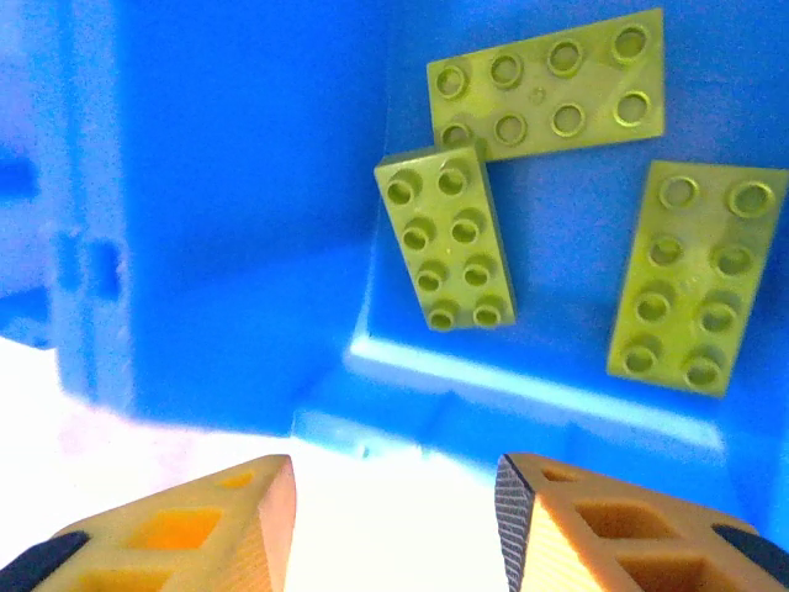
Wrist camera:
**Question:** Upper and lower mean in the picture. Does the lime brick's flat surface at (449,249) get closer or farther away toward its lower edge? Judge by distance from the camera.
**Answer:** farther away

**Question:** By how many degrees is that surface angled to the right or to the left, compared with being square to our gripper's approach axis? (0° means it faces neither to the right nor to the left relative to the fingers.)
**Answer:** to the left by 18 deg

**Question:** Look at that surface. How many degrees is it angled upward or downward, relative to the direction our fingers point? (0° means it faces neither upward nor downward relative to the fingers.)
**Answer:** downward by 7 deg

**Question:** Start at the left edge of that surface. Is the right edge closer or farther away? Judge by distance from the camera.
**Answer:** closer

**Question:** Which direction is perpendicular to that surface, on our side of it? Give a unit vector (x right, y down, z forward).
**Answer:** [-0.30, 0.52, -0.80]

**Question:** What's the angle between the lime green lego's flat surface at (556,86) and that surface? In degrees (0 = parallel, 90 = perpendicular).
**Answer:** 15 deg

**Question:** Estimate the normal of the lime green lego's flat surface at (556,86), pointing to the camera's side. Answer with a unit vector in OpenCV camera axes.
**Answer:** [-0.36, 0.28, -0.89]

